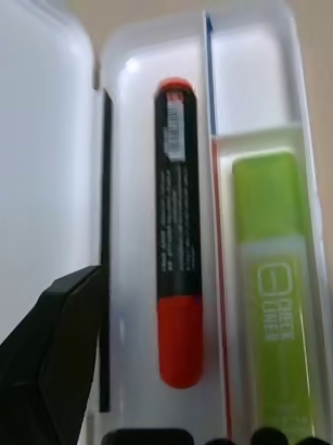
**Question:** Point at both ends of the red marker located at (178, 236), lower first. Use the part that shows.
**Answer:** (182, 388) and (173, 79)

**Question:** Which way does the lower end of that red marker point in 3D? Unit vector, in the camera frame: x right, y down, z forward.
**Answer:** (0.02, 0.95, -0.32)

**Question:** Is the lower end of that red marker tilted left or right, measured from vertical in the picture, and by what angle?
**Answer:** 2 degrees right.

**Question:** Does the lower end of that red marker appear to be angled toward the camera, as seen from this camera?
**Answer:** Yes.

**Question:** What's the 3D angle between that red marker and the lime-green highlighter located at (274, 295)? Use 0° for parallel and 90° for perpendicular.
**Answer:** 3 degrees.

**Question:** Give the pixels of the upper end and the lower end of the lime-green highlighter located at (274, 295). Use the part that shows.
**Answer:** (268, 153) and (280, 444)

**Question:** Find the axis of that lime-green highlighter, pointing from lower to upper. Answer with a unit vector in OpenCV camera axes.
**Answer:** (0.02, -0.94, 0.34)

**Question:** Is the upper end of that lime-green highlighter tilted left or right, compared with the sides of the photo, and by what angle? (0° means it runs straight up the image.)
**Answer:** 3 degrees left.

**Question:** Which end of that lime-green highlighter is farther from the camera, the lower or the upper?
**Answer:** Upper.

